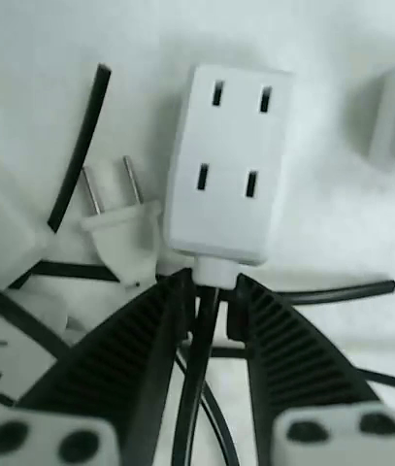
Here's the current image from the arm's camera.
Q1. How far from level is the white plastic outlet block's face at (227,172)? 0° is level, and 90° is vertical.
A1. 12 degrees

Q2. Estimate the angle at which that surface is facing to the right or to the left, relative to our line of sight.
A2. 4 degrees to the left

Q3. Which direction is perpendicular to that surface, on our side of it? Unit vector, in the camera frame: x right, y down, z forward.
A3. (-0.13, 0.05, -0.99)

